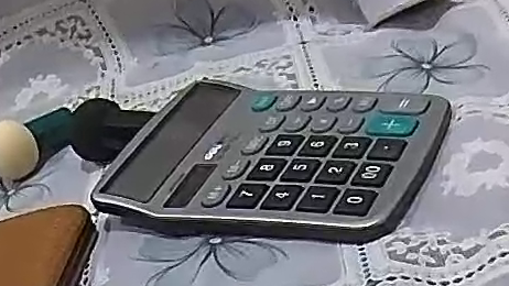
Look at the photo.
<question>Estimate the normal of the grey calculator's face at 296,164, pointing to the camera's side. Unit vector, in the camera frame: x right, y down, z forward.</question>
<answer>x=-0.26, y=-0.82, z=-0.50</answer>
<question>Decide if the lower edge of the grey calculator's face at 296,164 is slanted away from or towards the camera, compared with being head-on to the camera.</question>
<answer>towards</answer>
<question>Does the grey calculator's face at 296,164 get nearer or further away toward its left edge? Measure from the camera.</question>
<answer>further away</answer>
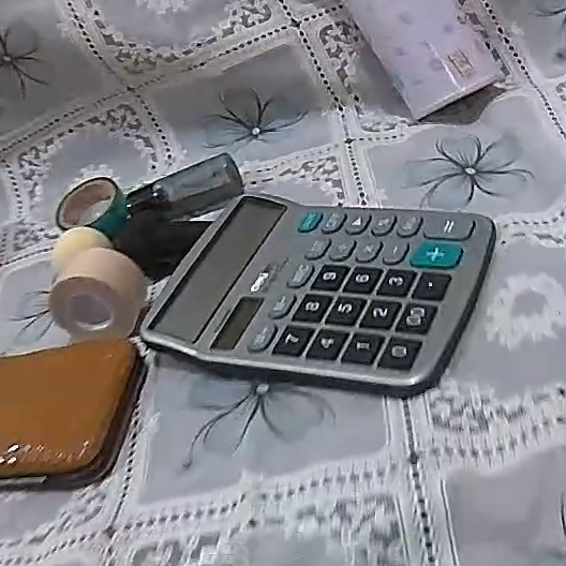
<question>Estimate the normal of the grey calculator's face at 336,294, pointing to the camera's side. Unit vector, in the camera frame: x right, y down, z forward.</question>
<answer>x=-0.30, y=-0.74, z=-0.61</answer>
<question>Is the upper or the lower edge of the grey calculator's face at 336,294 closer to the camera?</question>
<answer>lower</answer>
